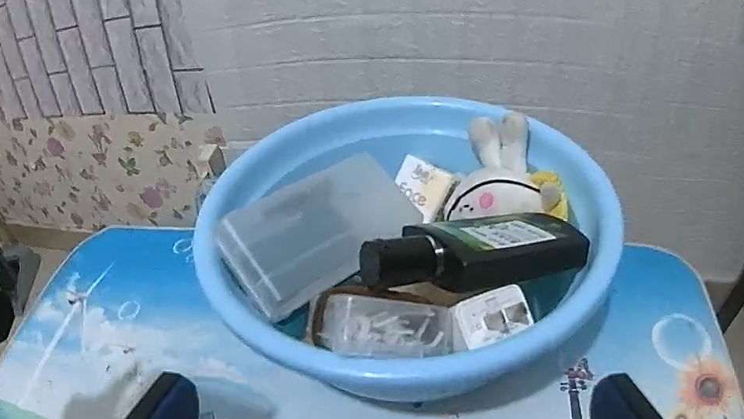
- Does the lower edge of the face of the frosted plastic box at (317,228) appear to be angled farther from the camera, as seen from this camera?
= no
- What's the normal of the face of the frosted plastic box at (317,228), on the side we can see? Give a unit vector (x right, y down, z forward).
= x=0.20, y=-0.62, z=-0.76
